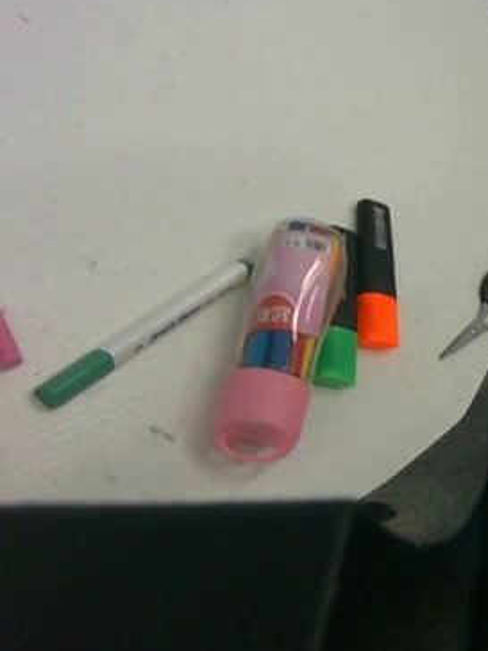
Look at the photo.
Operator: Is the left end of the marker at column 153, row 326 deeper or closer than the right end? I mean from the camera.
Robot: Closer
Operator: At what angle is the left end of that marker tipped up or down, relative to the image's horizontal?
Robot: 34° down
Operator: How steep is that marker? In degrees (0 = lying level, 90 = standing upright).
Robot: 1°
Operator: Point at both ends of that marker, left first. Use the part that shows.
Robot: column 42, row 401 and column 249, row 261
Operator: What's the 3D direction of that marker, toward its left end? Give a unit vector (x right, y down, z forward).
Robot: [-0.65, 0.54, -0.53]
